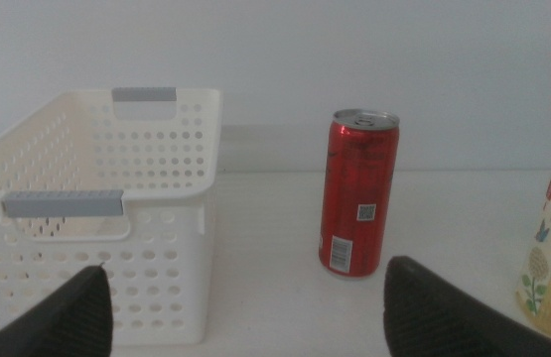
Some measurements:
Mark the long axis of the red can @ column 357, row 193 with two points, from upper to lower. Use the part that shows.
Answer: column 363, row 109 and column 351, row 277
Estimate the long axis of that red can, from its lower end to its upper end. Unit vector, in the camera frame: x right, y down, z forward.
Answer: x=-0.03, y=-0.87, z=-0.49
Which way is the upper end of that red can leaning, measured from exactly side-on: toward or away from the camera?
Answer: Toward
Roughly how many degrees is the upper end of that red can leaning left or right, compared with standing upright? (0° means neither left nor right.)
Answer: 2° left
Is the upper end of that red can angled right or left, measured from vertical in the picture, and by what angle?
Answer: 4° right
